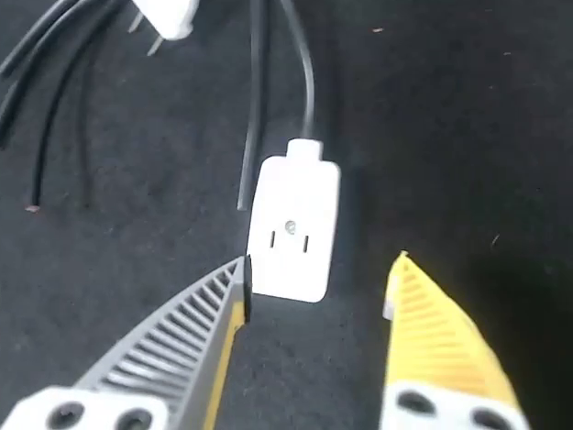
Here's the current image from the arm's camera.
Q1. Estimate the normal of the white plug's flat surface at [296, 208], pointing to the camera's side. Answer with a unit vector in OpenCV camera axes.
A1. [-0.10, -0.09, -0.99]

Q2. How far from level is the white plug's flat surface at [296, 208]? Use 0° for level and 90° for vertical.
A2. 6°

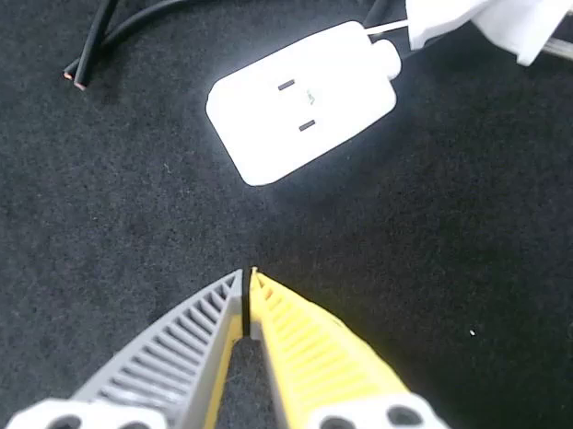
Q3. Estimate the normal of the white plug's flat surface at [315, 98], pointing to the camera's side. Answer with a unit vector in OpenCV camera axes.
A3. [0.10, -0.04, -0.99]

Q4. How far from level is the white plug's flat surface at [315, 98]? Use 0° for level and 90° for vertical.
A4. 9°

